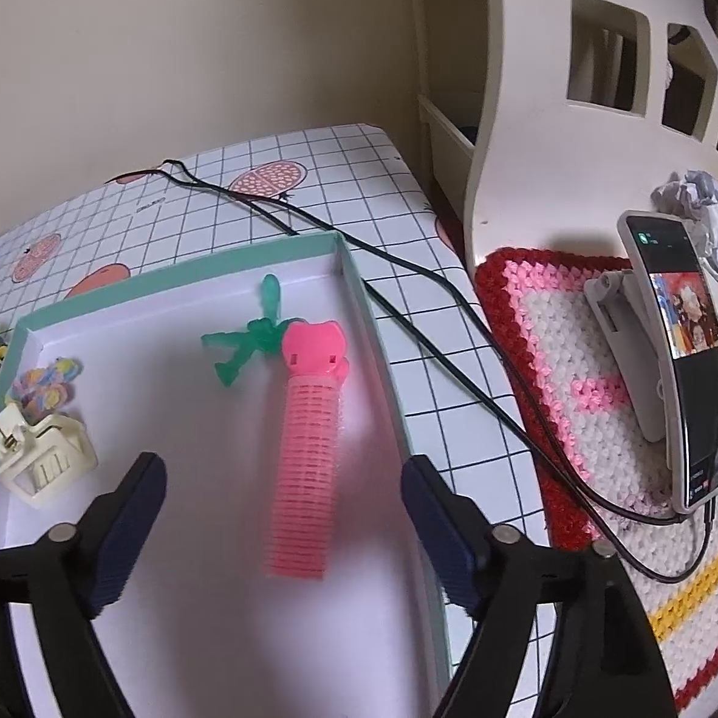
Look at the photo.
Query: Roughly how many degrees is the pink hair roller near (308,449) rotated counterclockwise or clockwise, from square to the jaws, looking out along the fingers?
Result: 9° clockwise.
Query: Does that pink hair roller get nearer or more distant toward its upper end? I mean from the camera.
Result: More distant.
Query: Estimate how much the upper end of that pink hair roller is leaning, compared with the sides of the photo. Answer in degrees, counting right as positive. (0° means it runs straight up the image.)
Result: 6
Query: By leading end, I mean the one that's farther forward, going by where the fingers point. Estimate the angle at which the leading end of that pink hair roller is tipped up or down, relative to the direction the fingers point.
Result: 48° up.
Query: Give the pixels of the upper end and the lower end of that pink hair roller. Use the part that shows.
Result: (320,319) and (293,577)
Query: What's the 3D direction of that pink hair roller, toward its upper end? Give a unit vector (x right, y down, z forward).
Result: (0.03, -0.89, 0.46)
